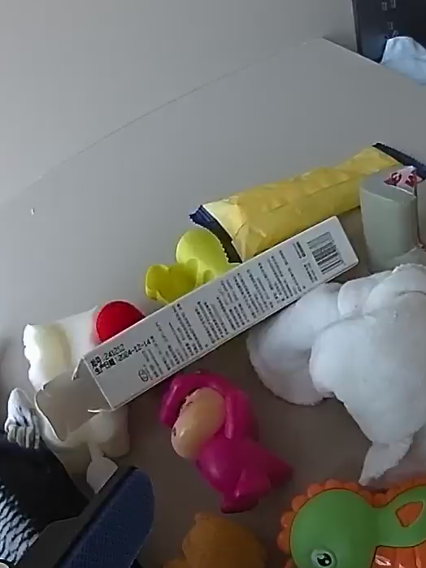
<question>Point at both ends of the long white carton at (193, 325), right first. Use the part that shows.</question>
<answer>(348, 238) and (44, 417)</answer>
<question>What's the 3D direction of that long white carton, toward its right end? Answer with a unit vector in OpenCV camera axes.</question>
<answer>x=0.85, y=-0.46, z=0.24</answer>
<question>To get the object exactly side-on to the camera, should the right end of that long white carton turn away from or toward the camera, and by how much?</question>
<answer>Turn it toward the camera by 11°.</answer>
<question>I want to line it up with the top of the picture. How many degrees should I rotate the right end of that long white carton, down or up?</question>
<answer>Turn it down by 30°.</answer>
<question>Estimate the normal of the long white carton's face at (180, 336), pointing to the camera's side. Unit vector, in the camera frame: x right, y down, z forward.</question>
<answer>x=0.27, y=-0.04, z=-0.96</answer>
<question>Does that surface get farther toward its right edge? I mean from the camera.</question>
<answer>Yes.</answer>
